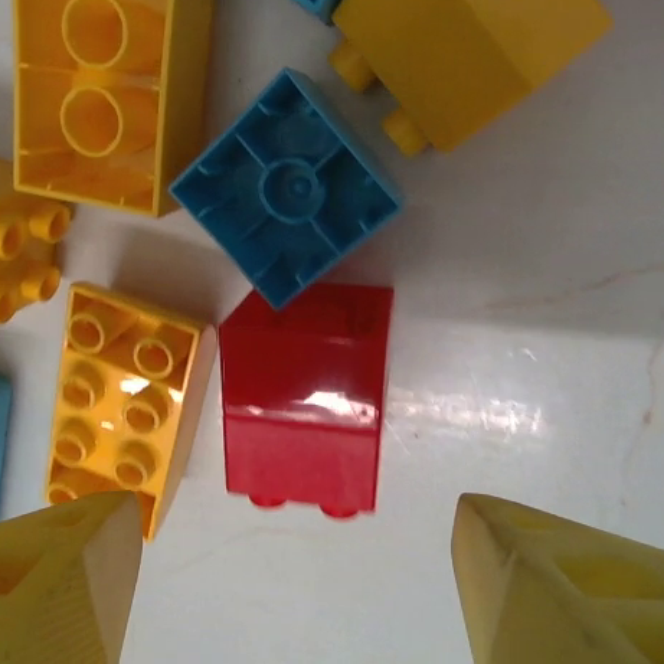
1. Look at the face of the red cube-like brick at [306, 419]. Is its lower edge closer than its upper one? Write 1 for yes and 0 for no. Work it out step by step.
Normal (right, down, forward): [-0.15, 0.35, -0.92]
Result: 0
